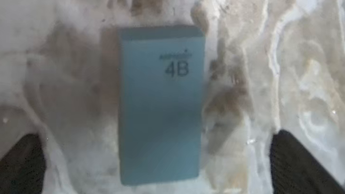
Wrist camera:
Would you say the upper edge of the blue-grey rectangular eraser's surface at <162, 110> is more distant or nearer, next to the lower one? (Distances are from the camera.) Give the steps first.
Normal (right, down, forward): (0.17, 0.53, -0.83)
Result: nearer

